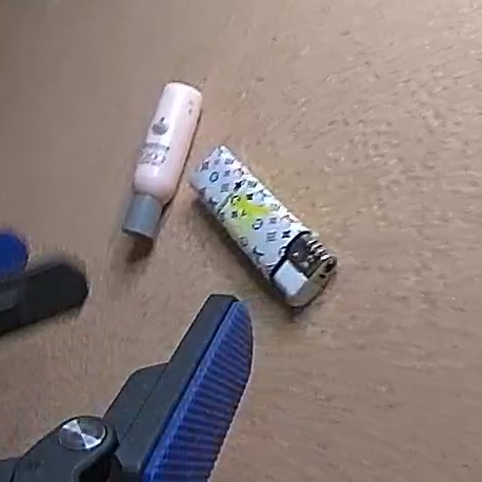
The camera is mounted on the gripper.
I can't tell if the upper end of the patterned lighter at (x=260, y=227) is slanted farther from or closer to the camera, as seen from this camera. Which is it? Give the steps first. Ends: upper (x=202, y=158); lower (x=320, y=296)
Axis, lower to upper (right, down, forward): (-0.47, -0.59, 0.65)
Result: farther from the camera
